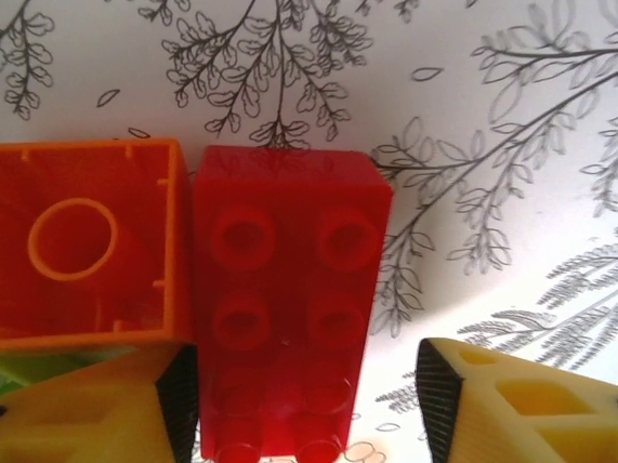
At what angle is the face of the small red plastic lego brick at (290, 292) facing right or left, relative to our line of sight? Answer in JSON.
{"direction": "right", "degrees": 6}

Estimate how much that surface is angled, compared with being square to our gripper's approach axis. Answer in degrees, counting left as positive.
-7

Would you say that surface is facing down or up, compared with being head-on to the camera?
down

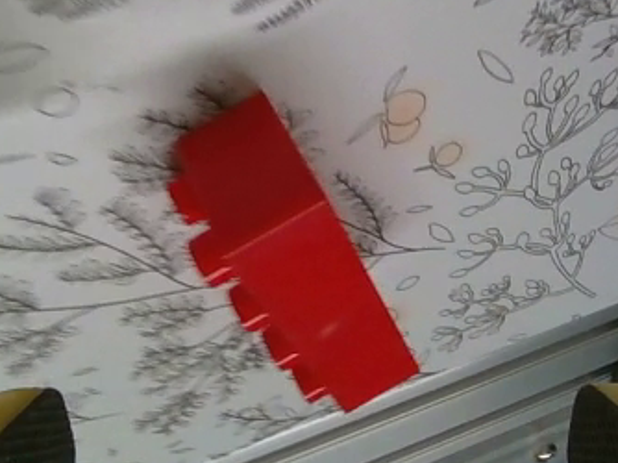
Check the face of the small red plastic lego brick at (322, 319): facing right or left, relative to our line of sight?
right

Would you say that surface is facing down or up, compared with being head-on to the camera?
down

